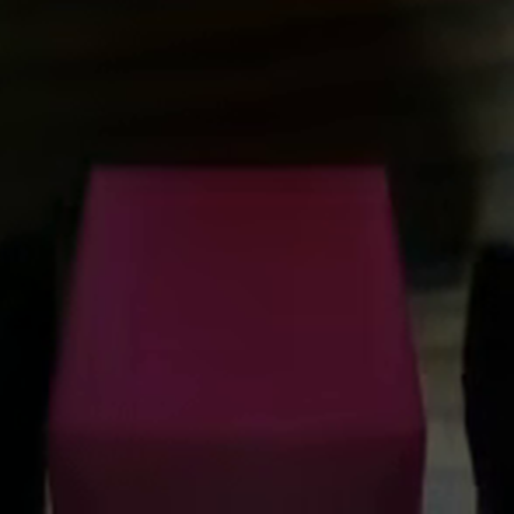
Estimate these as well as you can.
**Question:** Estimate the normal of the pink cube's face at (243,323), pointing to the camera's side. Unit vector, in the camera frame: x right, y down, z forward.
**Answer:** (0.00, -0.69, -0.72)

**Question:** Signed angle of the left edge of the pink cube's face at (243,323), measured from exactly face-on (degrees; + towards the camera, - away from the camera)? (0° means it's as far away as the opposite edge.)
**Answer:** -1

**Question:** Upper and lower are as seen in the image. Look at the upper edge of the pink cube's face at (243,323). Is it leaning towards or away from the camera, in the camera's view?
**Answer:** Away

